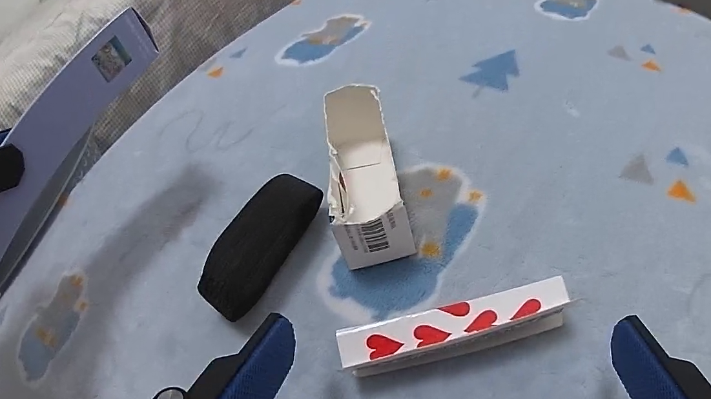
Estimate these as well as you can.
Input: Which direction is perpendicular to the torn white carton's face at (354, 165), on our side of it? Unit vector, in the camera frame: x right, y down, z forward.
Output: [-0.22, -0.61, -0.76]
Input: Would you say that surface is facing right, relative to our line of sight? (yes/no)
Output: no
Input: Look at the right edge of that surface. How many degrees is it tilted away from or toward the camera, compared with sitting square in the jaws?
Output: toward the camera by 2°
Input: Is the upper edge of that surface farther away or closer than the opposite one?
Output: farther away
